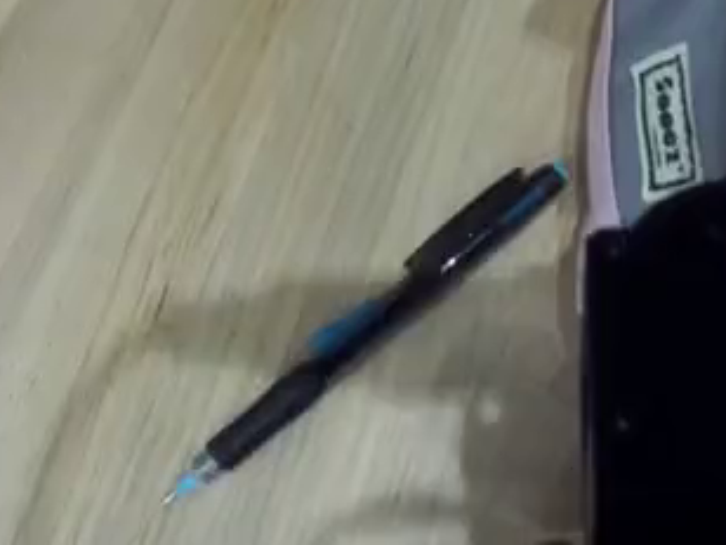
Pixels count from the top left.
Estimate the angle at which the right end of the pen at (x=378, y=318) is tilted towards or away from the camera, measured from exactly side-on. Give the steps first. Ends: right (x=557, y=160); left (x=166, y=504)
Axis, left to right (right, down, forward): x=0.76, y=-0.65, z=-0.01
Result: 2° towards the camera.
